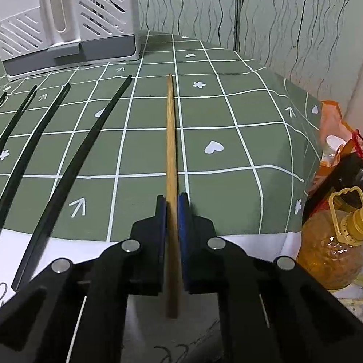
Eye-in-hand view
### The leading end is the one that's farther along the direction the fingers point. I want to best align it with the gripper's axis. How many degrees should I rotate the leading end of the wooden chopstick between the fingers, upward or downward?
turn it down by 28 degrees

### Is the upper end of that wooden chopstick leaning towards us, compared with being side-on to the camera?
no

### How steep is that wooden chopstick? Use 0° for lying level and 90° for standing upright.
1 degree

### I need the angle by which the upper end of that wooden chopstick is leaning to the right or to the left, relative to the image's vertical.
left by 1 degree

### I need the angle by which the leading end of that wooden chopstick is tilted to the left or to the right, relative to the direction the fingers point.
0 degrees

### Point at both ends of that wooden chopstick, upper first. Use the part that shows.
(169, 73) and (174, 318)

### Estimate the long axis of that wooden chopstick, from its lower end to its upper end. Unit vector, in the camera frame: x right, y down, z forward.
[-0.04, -0.78, 0.62]

